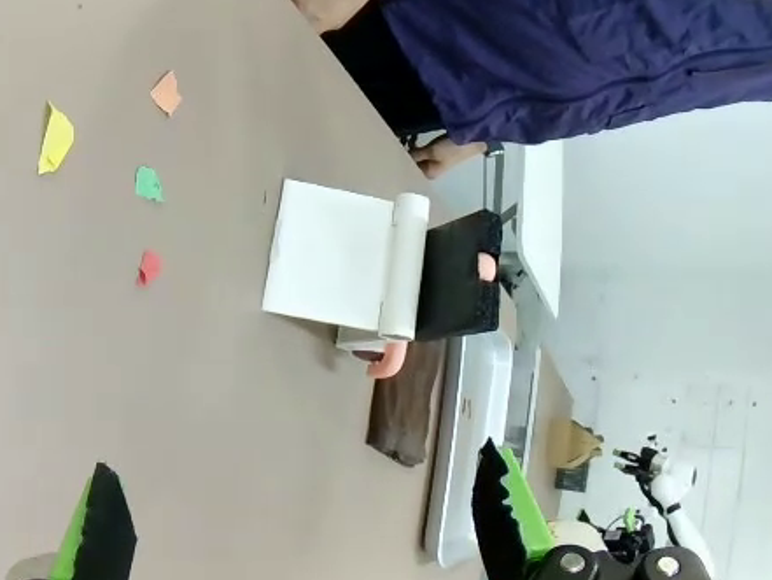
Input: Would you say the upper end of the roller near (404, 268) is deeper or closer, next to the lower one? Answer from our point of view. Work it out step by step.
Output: Ends: upper (412, 193); lower (394, 343)
Axis, lower to upper (right, down, forward): (0.13, -0.96, 0.24)
Result: Deeper.
